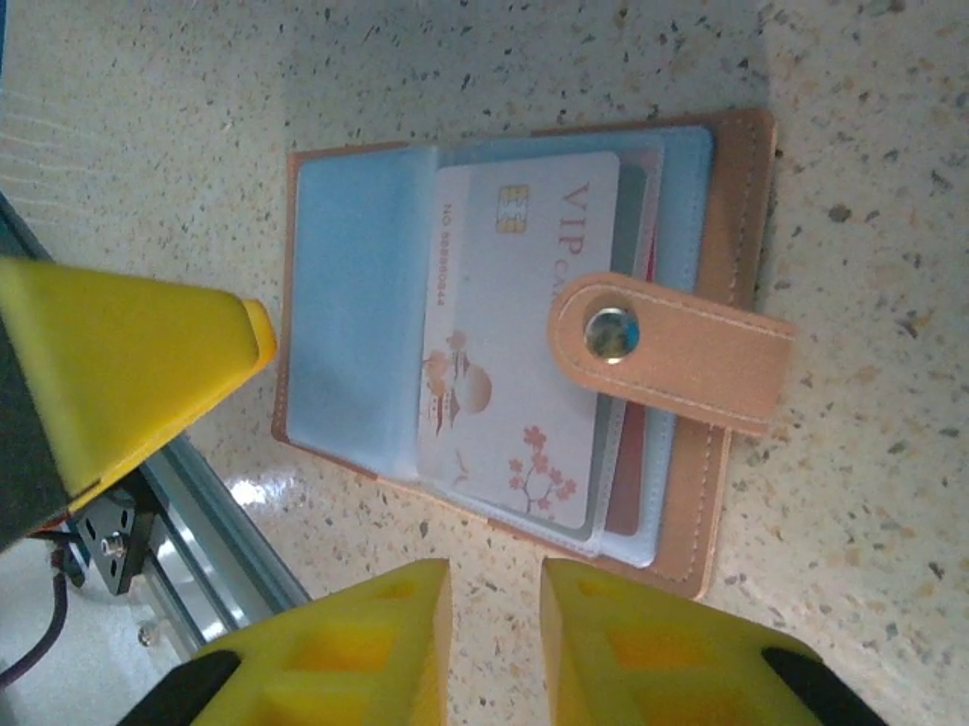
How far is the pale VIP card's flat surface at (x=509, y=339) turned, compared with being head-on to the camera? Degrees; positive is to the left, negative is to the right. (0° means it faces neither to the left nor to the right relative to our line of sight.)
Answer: 36
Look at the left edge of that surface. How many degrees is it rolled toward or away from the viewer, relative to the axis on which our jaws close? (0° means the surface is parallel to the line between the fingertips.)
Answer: Away by 37 degrees.
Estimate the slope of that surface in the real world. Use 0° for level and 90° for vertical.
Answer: 2 degrees.
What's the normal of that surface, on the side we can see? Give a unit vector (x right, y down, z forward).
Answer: x=-0.62, y=0.00, z=-0.78
